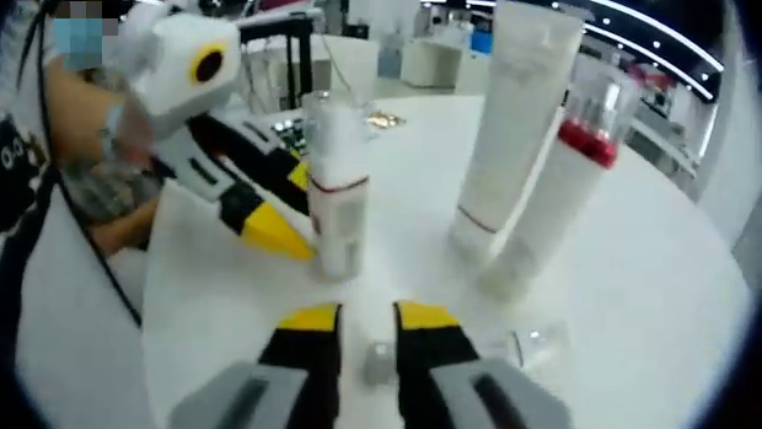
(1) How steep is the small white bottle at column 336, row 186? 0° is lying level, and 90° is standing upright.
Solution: 88 degrees
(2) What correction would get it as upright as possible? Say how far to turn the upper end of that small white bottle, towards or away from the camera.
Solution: Turn it towards the camera by 1 degree
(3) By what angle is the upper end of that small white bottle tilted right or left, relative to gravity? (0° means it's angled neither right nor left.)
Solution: Left by 1 degree
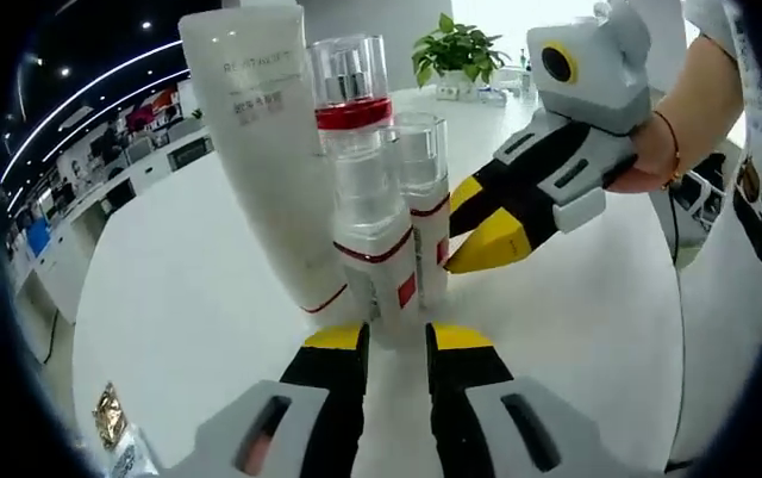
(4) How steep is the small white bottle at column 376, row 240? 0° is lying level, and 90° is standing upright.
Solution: 80 degrees
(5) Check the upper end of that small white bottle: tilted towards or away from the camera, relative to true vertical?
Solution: Away
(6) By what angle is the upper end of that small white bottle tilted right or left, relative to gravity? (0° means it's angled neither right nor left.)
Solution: Left by 2 degrees
